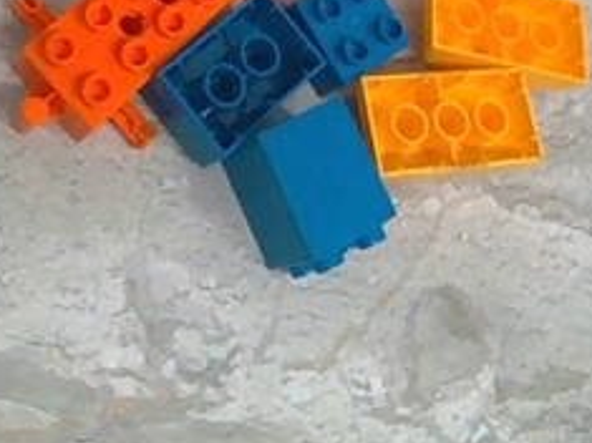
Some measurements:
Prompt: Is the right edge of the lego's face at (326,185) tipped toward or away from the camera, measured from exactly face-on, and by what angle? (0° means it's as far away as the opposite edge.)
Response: away by 26 deg

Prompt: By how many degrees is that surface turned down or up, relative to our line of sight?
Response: up by 9 deg

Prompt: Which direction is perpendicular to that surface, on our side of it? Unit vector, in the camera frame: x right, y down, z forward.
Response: (0.41, -0.10, -0.91)

